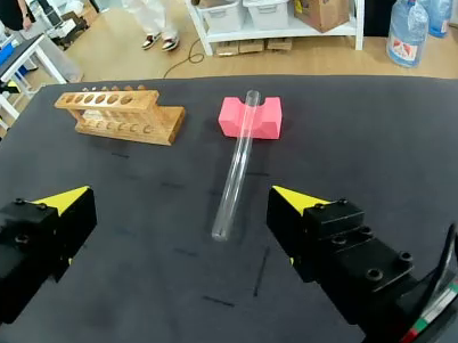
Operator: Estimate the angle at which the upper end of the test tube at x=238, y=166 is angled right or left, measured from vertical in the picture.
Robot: Right by 13 deg
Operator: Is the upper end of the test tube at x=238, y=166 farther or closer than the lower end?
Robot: Farther
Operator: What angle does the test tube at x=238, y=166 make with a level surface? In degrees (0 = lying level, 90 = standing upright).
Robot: 10 deg
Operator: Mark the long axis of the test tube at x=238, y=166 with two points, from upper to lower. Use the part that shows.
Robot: x=253, y=90 and x=219, y=240
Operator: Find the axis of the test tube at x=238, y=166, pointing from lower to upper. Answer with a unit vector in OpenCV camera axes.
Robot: x=0.22, y=-0.95, z=0.23
